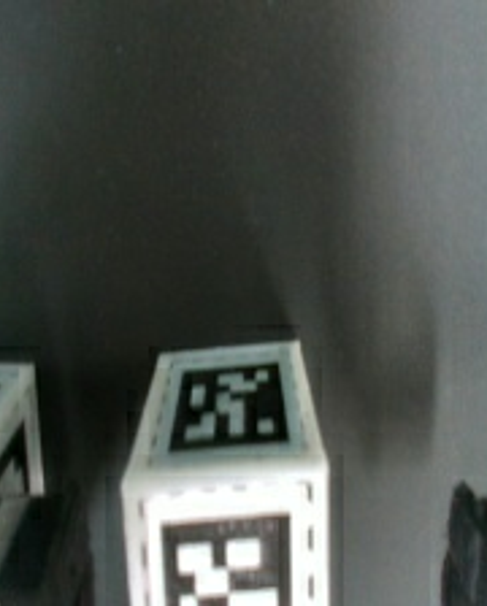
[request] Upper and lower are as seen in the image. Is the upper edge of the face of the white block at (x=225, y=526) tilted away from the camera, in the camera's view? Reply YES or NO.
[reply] NO
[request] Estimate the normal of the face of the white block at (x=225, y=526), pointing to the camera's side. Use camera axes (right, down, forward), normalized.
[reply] [0.02, 0.28, -0.96]
